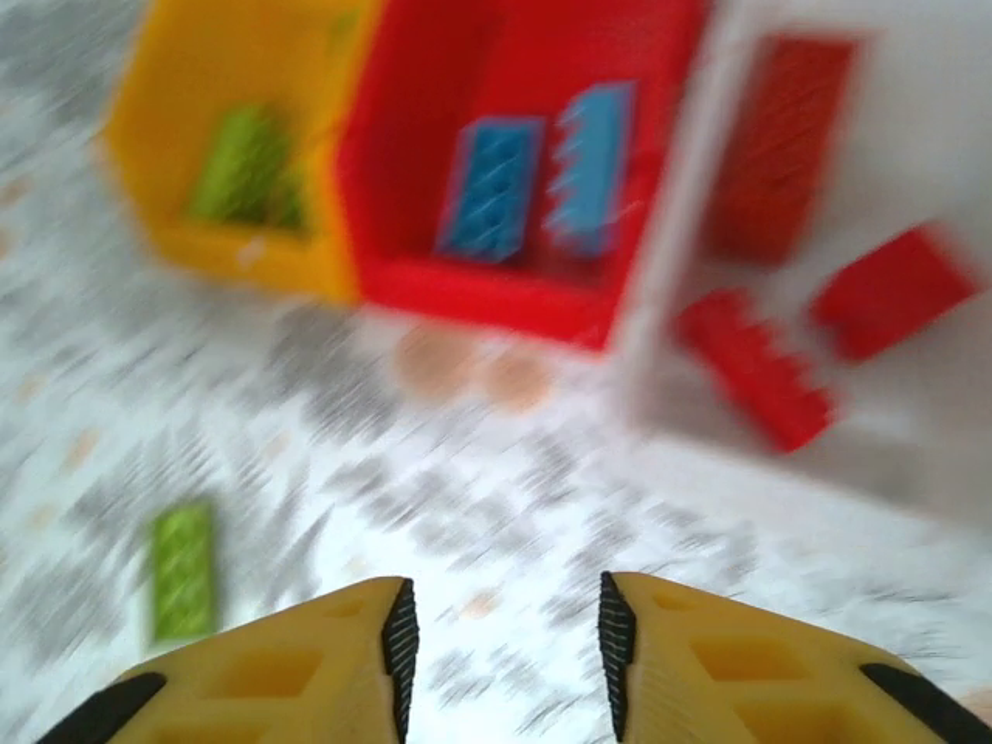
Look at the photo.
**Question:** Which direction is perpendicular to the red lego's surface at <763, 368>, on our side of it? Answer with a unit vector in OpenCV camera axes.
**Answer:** (-0.21, -0.23, -0.95)

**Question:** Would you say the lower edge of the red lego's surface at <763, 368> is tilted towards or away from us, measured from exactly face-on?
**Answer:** Towards

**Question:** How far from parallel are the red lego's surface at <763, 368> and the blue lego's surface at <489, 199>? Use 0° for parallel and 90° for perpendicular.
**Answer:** 7°

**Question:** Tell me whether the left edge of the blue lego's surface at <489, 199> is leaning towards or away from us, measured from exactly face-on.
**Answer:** Away

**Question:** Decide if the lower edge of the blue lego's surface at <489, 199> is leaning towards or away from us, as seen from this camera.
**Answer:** Towards

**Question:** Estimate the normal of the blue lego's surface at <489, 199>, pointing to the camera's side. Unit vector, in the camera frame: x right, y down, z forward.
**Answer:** (-0.13, -0.14, -0.98)

